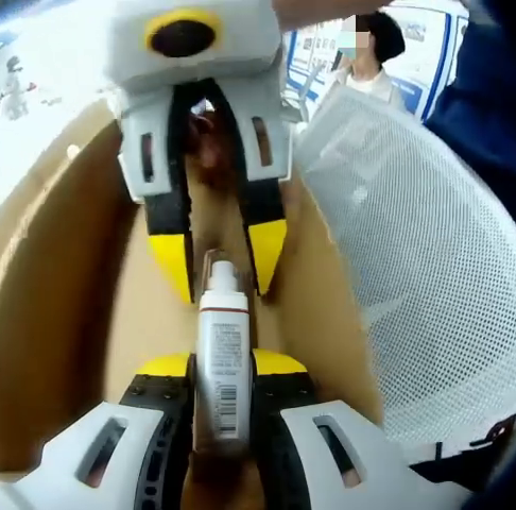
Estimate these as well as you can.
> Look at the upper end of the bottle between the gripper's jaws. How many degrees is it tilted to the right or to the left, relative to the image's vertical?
2° to the right.
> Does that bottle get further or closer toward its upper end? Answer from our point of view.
Further.
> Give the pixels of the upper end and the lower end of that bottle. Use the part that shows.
<226, 261> and <220, 456>
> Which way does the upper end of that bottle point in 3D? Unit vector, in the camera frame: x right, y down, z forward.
(-0.06, -0.80, 0.59)
